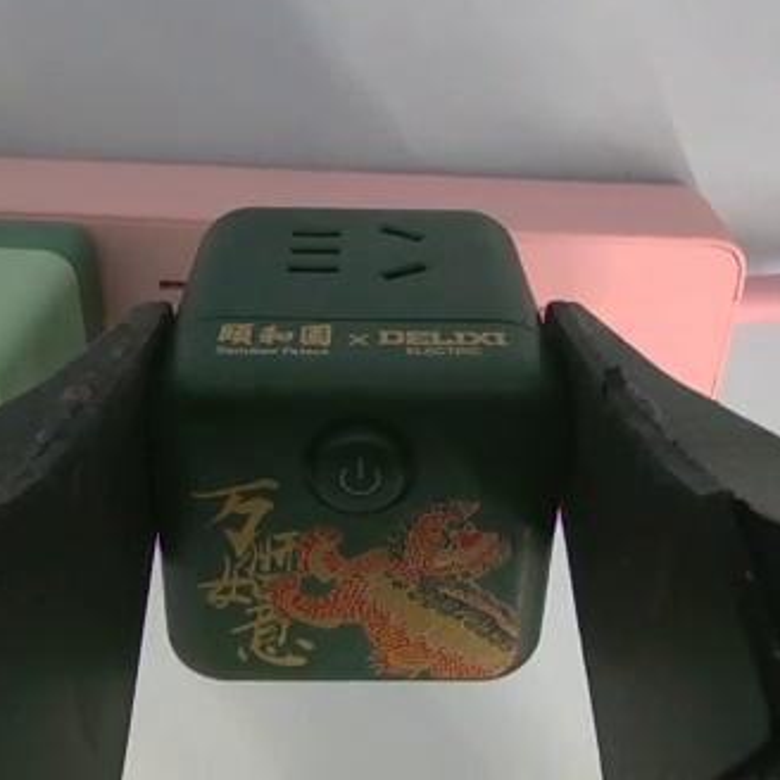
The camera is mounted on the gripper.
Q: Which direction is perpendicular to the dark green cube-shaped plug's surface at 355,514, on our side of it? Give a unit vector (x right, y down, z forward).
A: (0.05, 0.47, -0.88)
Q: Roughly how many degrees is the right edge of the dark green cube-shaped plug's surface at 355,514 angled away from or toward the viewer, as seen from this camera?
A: away from the viewer by 1 degree
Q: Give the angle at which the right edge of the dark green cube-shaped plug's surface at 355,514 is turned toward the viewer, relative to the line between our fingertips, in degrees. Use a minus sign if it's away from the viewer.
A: -2
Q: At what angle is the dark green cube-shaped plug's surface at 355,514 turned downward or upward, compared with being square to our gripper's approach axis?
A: upward by 33 degrees
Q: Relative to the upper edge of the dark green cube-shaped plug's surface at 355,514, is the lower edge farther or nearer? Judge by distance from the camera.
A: farther
